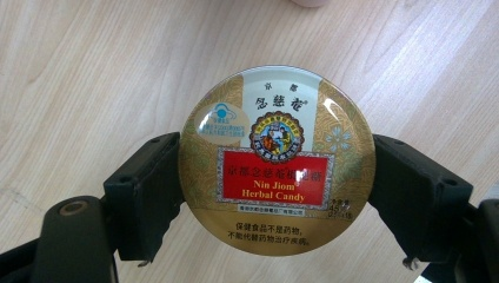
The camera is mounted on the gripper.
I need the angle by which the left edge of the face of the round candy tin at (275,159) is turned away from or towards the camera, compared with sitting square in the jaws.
4 deg away from the camera
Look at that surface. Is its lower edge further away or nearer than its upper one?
further away
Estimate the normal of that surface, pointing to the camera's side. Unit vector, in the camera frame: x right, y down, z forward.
[-0.07, 0.21, -0.97]
